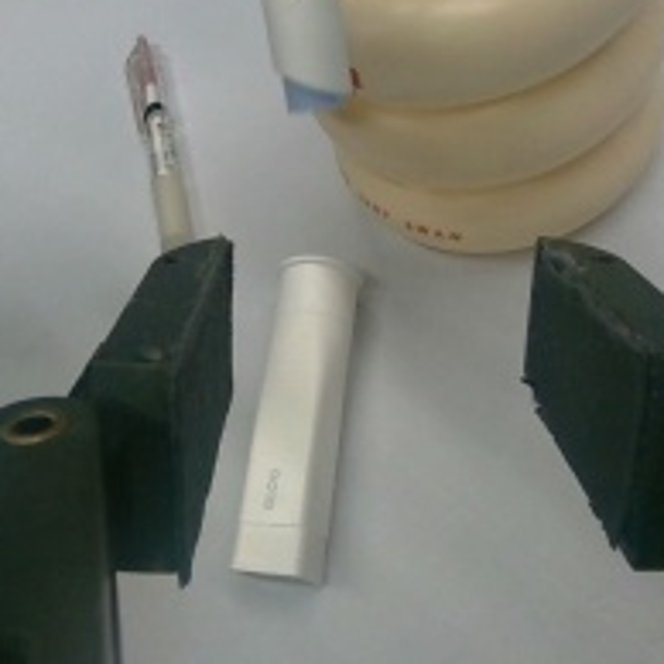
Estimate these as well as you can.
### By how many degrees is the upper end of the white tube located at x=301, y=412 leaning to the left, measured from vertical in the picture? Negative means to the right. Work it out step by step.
Ends: upper x=321, y=259; lower x=278, y=577
Result: -8

